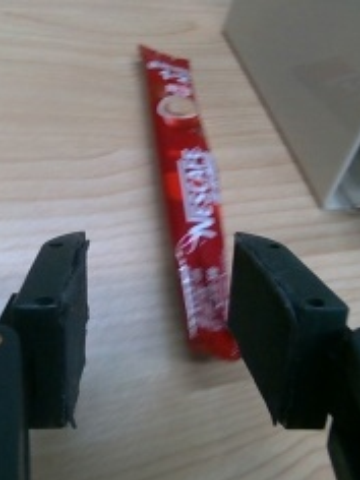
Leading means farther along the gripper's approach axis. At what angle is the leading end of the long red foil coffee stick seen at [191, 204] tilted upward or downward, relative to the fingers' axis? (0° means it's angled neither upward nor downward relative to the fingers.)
up by 39 deg

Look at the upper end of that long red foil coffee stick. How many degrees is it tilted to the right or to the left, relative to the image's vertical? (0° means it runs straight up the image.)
left by 9 deg

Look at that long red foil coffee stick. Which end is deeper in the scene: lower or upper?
upper

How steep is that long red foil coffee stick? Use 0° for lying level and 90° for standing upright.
1 deg

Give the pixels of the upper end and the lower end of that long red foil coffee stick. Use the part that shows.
[165, 40] and [215, 361]

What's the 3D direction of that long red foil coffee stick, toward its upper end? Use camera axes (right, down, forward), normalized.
[-0.11, -0.83, 0.54]

